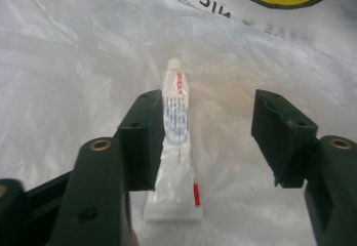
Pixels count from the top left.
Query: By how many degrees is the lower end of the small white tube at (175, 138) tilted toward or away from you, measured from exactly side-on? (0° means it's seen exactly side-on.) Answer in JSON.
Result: {"direction": "toward", "degrees": 30}
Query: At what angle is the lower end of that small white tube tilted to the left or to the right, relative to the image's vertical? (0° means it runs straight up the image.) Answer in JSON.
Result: {"direction": "right", "degrees": 1}
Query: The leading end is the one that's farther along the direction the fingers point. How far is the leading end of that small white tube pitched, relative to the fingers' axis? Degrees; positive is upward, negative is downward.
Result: 42
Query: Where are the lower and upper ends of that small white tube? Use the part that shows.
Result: (177, 220) and (174, 58)
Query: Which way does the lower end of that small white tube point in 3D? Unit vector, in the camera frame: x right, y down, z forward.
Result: (0.02, 0.86, -0.51)
